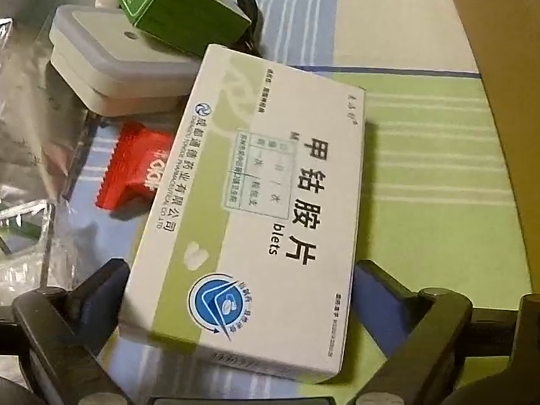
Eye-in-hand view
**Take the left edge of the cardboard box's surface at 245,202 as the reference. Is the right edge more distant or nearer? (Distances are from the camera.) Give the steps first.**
Normal (right, down, forward): (0.23, -0.37, -0.90)
Result: More distant

